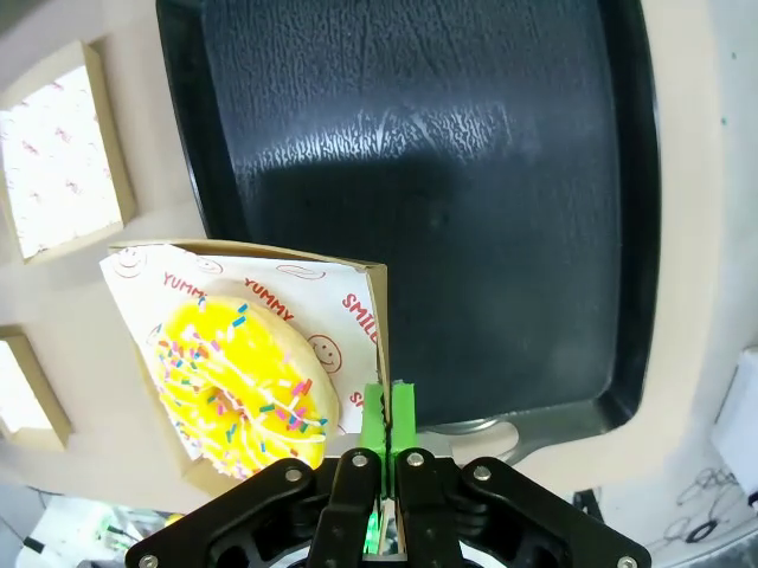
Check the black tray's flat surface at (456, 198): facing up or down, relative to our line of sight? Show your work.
Normal (right, down, forward): (-0.06, 0.38, -0.92)
Result: down
